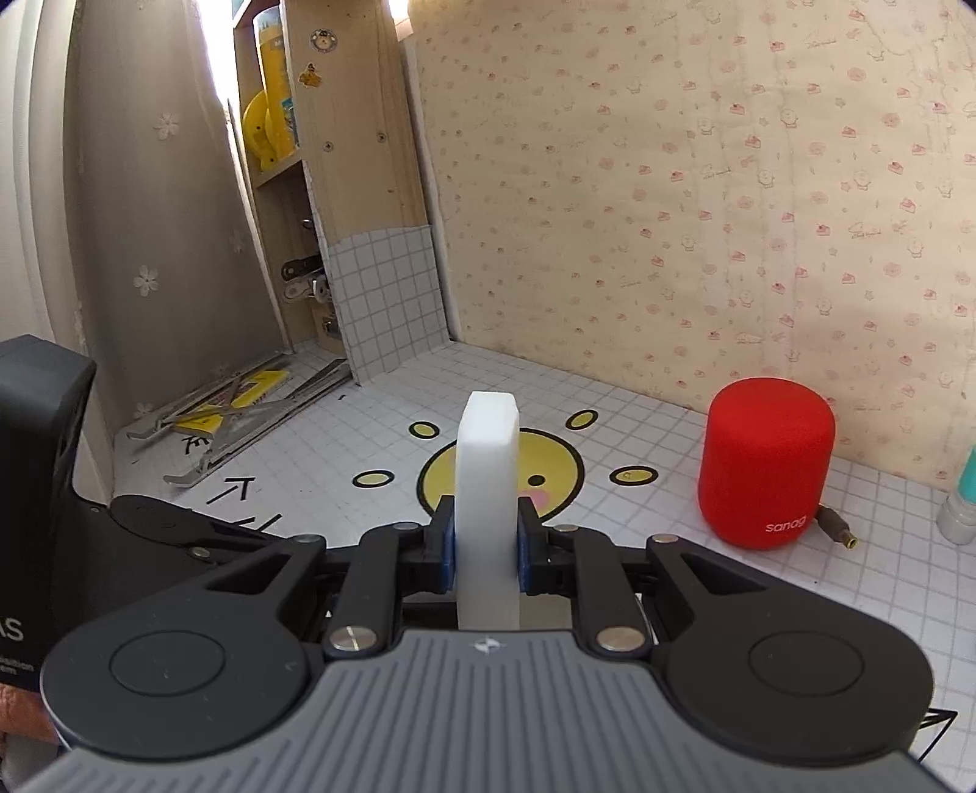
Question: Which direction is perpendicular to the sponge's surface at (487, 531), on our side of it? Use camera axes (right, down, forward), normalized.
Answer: x=-0.02, y=-0.08, z=-1.00

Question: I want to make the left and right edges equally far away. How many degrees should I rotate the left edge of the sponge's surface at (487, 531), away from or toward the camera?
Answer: Turn it toward the camera by 1°

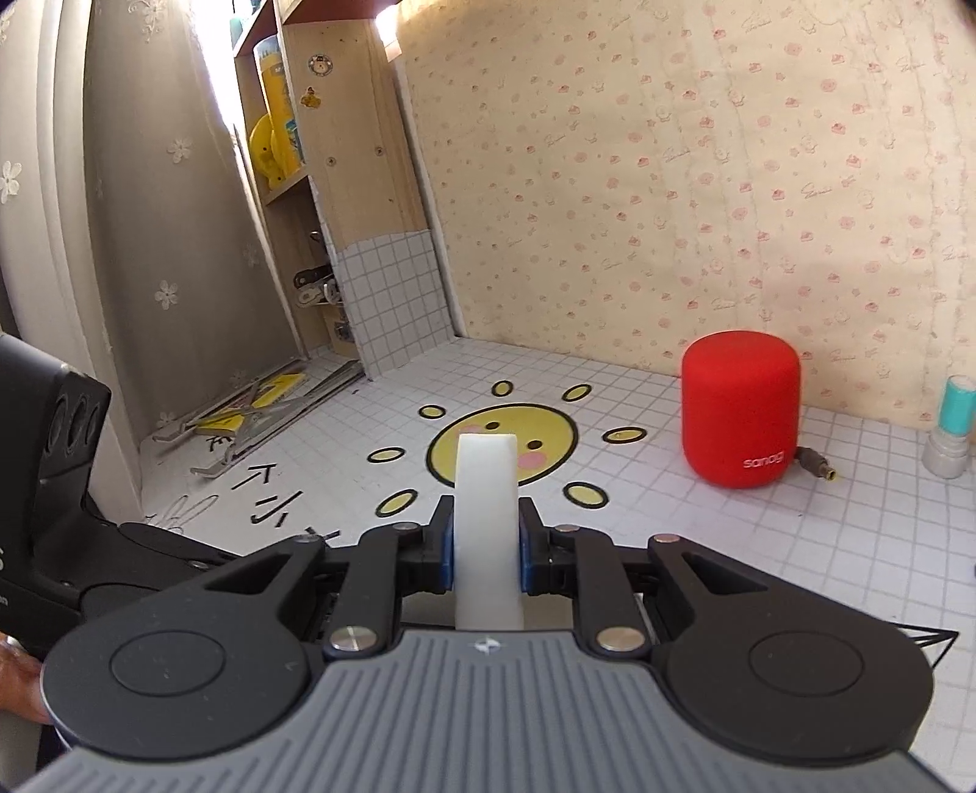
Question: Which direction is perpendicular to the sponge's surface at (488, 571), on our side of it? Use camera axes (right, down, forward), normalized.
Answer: x=-0.05, y=-0.35, z=-0.93

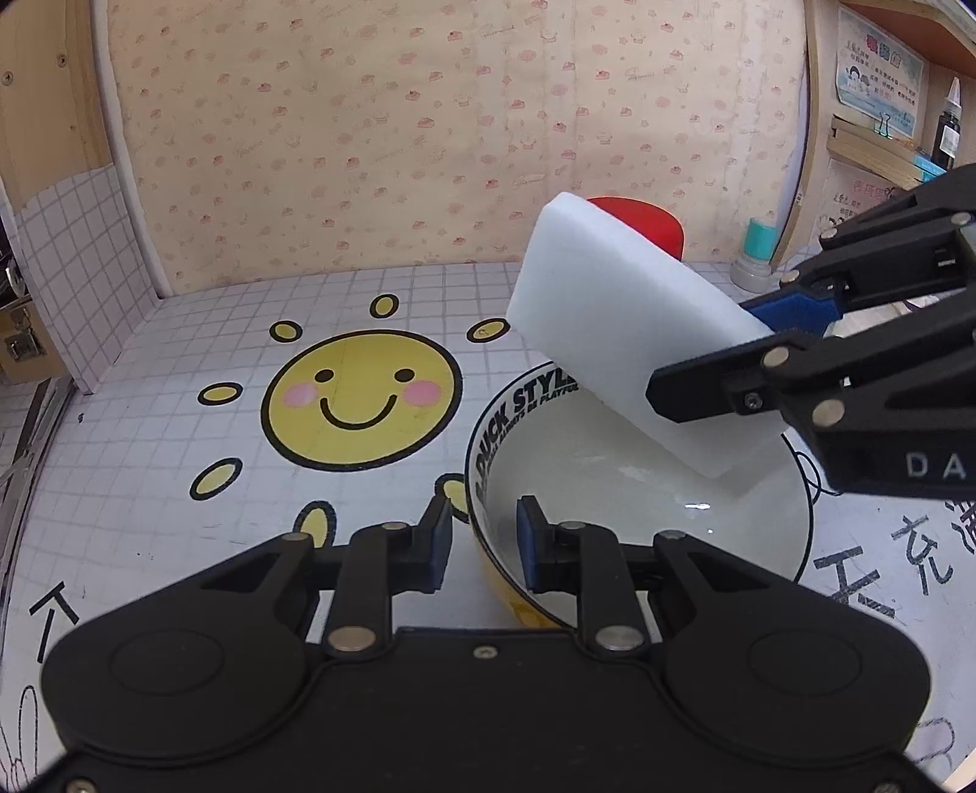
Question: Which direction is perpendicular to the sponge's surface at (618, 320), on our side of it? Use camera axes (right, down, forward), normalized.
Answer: x=-0.55, y=0.53, z=-0.65

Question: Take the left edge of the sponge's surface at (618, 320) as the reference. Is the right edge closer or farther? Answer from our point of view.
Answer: Closer

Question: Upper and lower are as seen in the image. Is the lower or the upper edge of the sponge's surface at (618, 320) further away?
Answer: Lower

